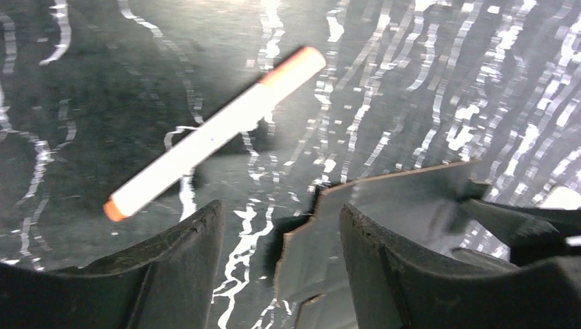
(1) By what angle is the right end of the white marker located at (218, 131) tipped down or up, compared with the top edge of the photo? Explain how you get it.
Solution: Ends: right (320, 52); left (107, 216)
Result: Up by 38 degrees
